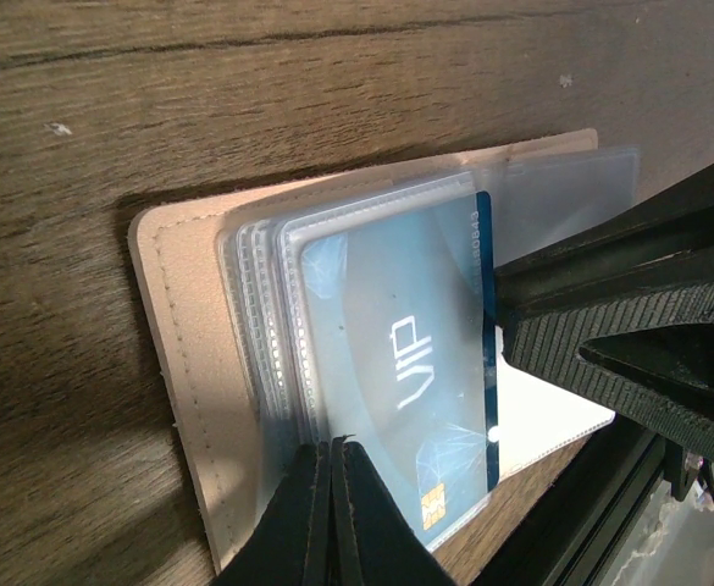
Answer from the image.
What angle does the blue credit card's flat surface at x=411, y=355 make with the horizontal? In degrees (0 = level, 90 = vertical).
4 degrees.
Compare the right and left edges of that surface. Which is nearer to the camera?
Left.
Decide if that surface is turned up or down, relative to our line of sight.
Down.
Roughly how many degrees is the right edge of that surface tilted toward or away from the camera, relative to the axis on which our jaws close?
36 degrees away.
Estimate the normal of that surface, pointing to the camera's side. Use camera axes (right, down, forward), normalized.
[0.63, 0.17, -0.76]
